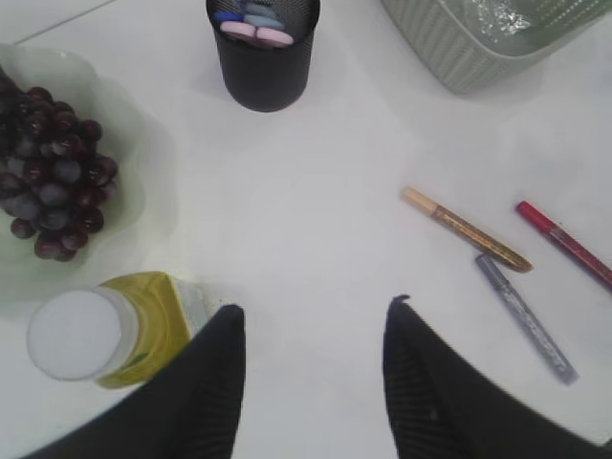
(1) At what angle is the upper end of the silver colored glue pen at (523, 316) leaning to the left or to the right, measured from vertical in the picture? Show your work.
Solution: Ends: upper (480, 256); lower (571, 383)
Result: to the left by 36°
